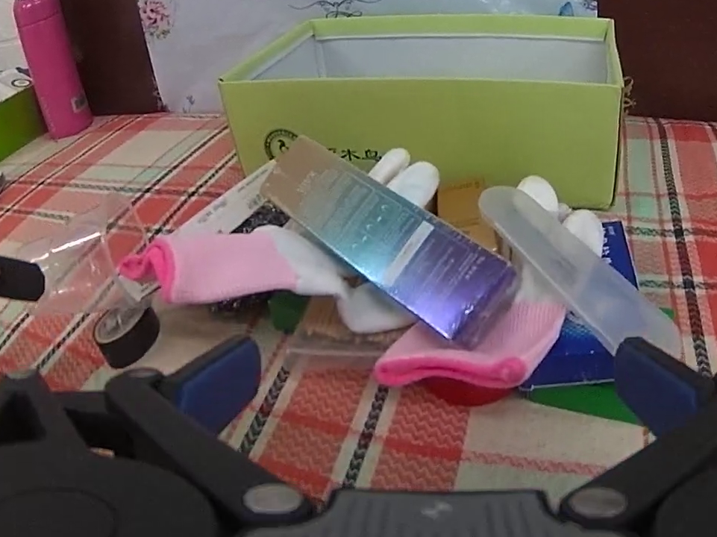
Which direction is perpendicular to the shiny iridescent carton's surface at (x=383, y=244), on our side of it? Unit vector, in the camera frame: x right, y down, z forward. [-0.47, -0.36, -0.81]
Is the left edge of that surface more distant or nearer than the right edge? More distant.
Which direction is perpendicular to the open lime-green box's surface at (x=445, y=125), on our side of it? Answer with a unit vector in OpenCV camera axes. [-0.35, 0.64, -0.68]
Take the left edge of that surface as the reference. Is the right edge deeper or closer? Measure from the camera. Closer.
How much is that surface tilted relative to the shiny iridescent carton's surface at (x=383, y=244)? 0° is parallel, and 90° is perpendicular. 61°.
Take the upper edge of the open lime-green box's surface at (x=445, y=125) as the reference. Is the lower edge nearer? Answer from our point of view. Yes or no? No.
